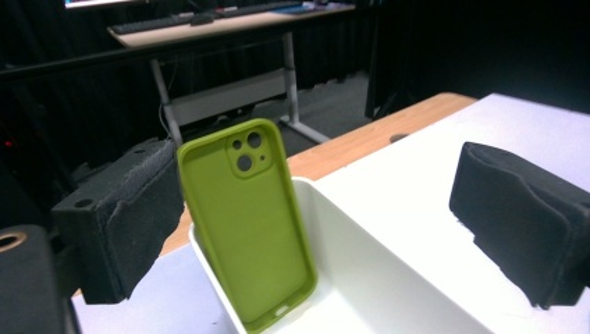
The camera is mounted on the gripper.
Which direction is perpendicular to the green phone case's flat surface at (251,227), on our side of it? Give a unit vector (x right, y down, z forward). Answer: (0.54, 0.13, -0.83)
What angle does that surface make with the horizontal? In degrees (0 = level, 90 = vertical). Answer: 73°.
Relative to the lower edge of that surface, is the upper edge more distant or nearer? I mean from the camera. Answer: Nearer.
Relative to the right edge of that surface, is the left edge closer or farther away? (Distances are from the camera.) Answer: Closer.
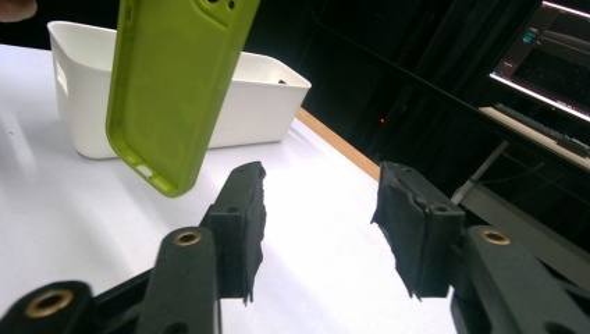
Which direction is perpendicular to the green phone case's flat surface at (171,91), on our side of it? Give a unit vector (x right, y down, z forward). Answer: (-0.49, 0.33, -0.81)
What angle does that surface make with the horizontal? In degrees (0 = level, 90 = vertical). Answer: 88°.
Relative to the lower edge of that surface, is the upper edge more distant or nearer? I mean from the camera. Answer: Nearer.
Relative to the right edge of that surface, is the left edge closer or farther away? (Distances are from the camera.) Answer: Farther away.
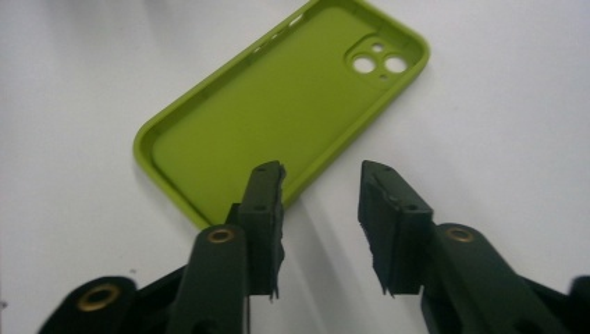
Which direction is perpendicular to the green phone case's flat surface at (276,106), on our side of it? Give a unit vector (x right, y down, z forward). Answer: (0.00, -0.38, -0.92)
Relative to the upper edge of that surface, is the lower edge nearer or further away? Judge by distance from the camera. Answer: Nearer.
